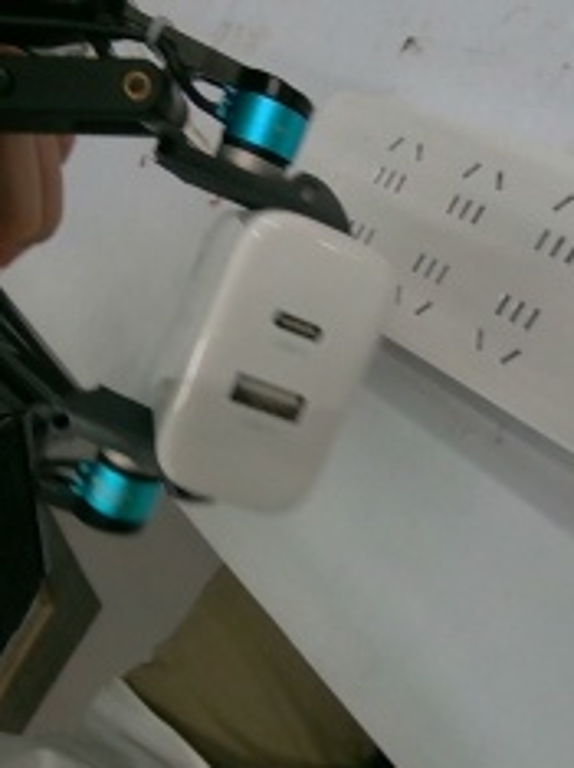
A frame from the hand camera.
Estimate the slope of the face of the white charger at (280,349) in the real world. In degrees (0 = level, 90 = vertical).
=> 56°
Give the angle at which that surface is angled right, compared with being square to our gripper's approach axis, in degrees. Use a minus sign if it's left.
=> 7
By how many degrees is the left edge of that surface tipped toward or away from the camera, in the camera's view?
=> toward by 6°
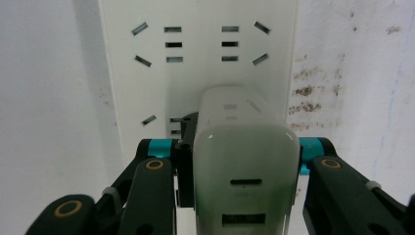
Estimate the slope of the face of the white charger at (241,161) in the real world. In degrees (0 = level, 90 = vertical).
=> 1°
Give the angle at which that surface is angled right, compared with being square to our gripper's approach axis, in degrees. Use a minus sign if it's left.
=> 1
